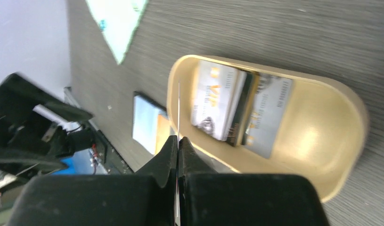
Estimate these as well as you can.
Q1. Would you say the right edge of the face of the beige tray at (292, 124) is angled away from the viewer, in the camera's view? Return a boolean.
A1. false

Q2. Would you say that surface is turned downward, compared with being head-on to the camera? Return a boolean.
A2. true

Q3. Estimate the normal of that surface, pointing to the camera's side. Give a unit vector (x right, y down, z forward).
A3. [-0.67, 0.19, -0.72]

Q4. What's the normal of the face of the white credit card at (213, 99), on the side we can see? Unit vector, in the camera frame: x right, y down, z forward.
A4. [-0.70, 0.17, -0.70]

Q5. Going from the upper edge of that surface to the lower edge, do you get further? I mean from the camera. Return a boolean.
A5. true

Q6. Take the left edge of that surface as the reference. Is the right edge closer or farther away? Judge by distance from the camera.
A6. closer

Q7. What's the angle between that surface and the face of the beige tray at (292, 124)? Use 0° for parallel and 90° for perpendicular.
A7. 3 degrees

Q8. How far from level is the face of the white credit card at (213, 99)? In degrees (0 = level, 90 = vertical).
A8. 1 degree

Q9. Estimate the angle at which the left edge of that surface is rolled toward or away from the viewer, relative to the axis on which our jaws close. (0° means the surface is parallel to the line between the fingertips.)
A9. 47 degrees away

